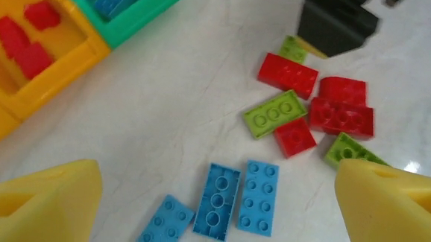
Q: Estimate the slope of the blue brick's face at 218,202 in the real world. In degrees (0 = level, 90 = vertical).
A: 3 degrees
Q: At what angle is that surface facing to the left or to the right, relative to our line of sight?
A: left by 3 degrees
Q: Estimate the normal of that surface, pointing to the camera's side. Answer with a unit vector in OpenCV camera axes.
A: [-0.06, -0.32, -0.95]
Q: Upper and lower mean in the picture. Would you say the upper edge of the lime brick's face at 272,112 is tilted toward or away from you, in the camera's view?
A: away
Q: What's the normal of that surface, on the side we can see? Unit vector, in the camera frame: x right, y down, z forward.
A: [-0.04, -0.30, -0.95]
